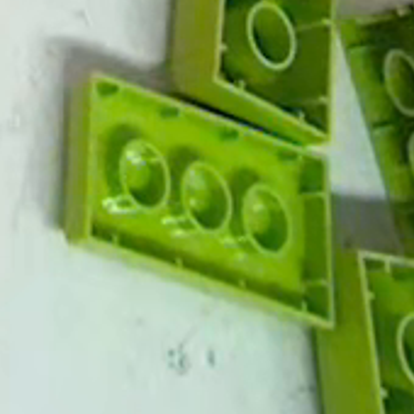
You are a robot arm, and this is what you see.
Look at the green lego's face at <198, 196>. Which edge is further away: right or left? The right edge
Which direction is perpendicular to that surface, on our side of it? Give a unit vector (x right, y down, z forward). (0.55, -0.09, -0.83)
